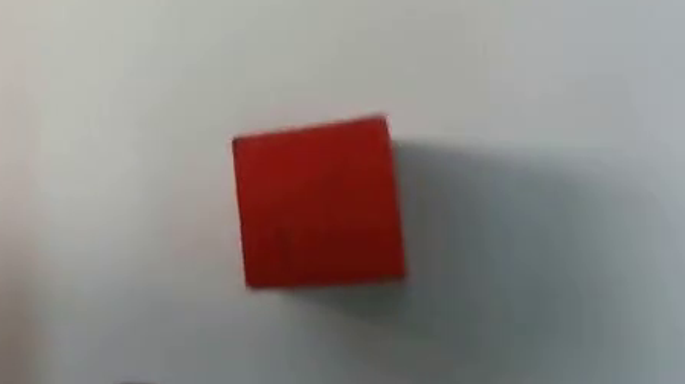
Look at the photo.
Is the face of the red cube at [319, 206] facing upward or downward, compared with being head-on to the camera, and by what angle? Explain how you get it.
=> Normal (right, down, forward): [-0.11, -0.17, -0.98]
Result: upward by 9 deg
